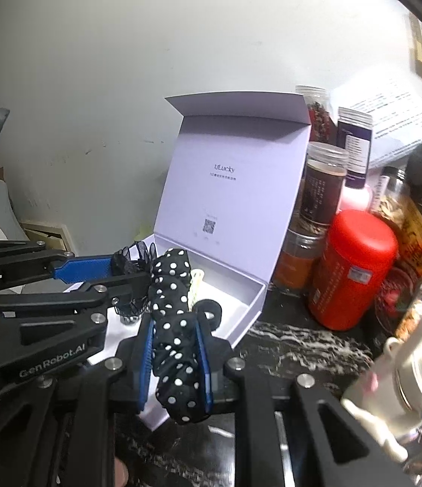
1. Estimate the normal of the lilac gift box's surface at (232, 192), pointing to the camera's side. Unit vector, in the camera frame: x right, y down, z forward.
(-0.52, 0.00, -0.85)
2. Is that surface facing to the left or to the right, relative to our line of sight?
to the left
